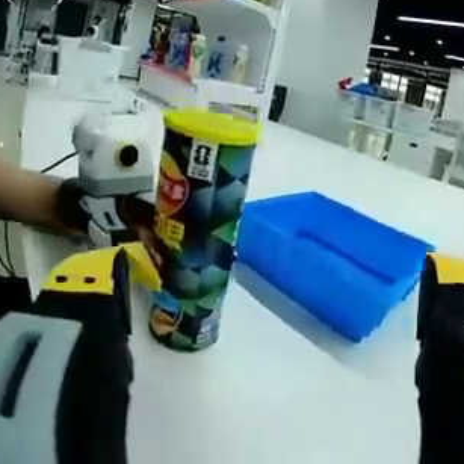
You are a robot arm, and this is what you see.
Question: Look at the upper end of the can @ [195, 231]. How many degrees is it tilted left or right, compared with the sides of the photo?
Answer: 7° right

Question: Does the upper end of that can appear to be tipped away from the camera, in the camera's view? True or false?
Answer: false

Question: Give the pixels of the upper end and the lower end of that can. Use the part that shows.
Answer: [212, 111] and [185, 350]

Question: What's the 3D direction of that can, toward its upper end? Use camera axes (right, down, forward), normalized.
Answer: [0.15, -0.85, -0.51]

